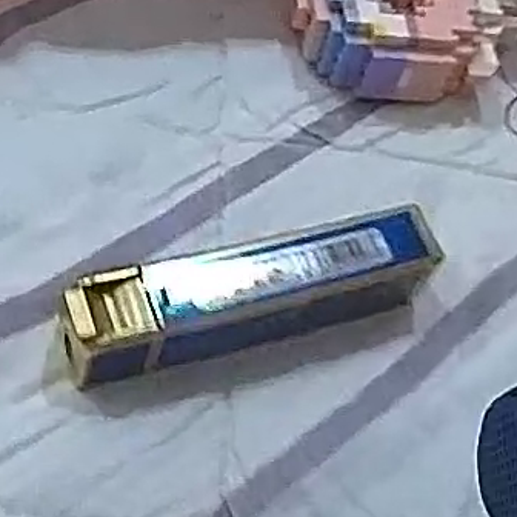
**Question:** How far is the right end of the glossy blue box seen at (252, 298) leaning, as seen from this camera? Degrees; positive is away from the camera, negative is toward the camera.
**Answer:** 22

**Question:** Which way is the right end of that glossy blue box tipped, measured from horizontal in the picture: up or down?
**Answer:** Up.

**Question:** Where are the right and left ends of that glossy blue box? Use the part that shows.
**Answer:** (440, 243) and (61, 346)

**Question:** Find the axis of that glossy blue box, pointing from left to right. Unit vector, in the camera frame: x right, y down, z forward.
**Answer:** [0.90, -0.23, 0.37]

